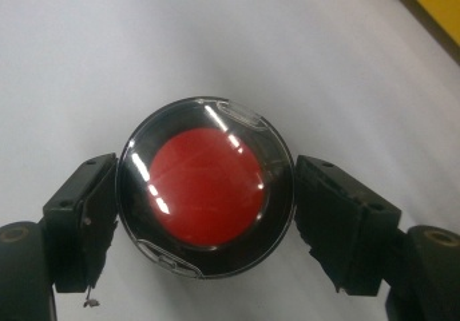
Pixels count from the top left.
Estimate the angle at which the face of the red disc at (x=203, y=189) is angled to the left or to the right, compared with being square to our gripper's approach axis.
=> Right by 1 degree
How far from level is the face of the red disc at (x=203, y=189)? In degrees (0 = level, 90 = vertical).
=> 4 degrees
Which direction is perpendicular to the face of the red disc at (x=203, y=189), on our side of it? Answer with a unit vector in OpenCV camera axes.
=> (0.20, -0.12, -0.97)
